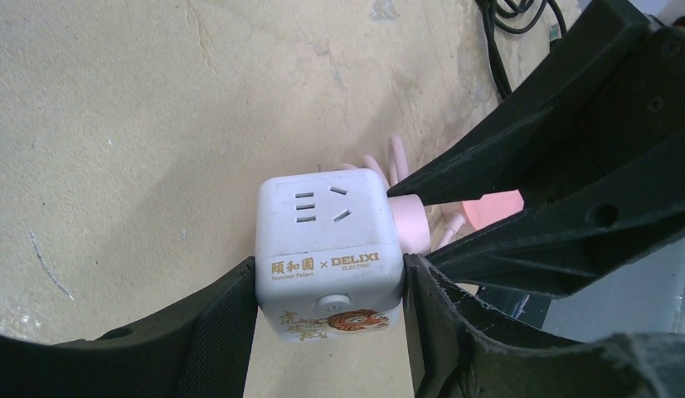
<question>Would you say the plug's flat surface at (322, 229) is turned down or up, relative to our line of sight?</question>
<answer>Up.</answer>
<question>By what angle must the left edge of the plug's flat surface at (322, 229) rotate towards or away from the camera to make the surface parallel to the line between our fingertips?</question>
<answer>Turn it towards the camera by 2 degrees.</answer>
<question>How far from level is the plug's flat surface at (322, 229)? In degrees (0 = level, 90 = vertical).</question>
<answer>48 degrees.</answer>
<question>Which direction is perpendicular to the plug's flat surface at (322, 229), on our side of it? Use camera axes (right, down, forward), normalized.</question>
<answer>[-0.05, -0.62, -0.78]</answer>
